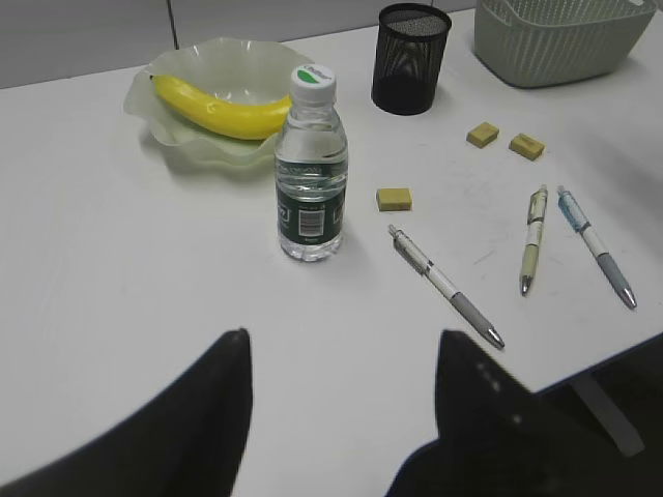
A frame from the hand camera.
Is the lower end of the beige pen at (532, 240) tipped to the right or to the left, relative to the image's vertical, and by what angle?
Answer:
left by 8 deg
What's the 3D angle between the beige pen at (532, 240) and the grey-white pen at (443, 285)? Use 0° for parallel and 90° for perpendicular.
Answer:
55 deg
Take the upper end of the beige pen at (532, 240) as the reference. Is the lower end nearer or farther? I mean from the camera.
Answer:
nearer
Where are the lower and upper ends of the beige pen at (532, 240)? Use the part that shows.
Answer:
(524, 296) and (541, 184)
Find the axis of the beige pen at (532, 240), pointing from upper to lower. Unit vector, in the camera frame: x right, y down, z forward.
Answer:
x=-0.36, y=0.67, z=-0.64
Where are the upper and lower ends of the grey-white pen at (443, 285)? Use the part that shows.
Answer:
(387, 227) and (504, 347)
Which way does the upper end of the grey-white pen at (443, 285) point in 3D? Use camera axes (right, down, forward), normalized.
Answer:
x=-0.55, y=-0.65, z=0.53
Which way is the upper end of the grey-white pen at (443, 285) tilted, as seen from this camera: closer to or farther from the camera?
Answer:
farther
